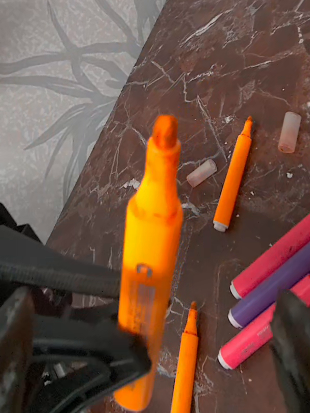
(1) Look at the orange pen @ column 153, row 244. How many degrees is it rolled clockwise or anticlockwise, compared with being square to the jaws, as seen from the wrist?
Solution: Clockwise by 3 degrees
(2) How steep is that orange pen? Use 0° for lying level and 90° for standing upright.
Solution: 36 degrees
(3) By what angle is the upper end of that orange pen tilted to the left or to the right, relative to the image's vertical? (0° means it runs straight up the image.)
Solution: Right by 5 degrees
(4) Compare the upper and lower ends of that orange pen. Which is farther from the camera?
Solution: Lower
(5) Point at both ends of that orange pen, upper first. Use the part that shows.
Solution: column 164, row 114 and column 138, row 412
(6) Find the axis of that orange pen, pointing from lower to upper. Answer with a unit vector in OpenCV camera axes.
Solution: (0.07, -0.76, -0.65)
